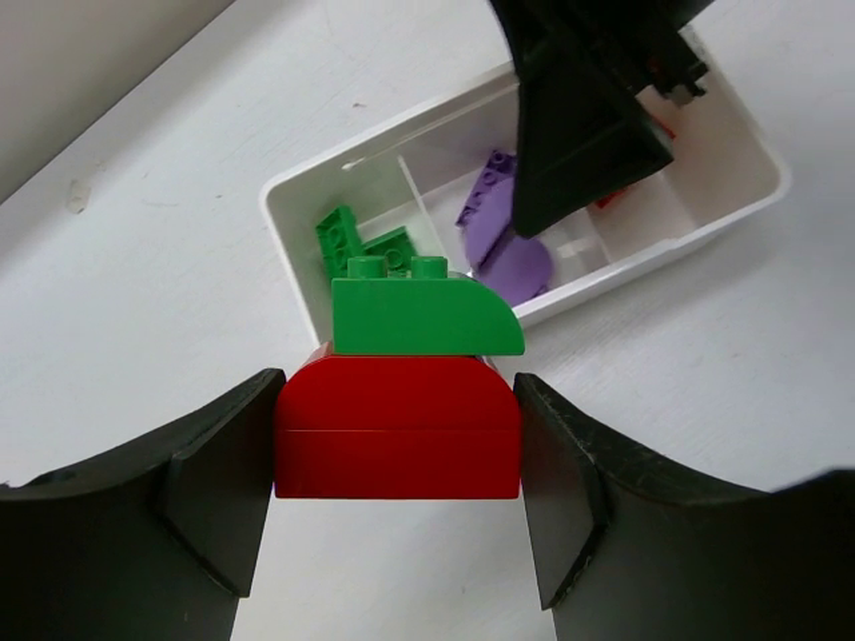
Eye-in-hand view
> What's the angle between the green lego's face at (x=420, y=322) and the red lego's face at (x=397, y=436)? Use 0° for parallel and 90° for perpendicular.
2 degrees
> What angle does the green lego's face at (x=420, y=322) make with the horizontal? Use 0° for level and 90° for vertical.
20 degrees
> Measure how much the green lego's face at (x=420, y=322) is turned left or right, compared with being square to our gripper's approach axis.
1 degree right
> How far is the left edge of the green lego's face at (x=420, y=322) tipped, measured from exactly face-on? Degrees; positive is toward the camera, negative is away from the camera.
0
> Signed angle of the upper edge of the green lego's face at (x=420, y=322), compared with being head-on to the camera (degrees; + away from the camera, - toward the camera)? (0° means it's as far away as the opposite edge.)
-6
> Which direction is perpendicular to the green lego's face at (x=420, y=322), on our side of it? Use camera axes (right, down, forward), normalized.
[0.02, 0.11, -0.99]
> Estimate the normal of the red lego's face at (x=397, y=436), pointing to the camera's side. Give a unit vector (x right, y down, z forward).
[0.02, 0.14, -0.99]
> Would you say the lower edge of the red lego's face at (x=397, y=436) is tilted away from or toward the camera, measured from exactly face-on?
away from the camera
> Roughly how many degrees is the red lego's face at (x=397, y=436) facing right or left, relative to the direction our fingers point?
1 degree right
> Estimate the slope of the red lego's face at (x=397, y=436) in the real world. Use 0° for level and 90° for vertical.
22 degrees
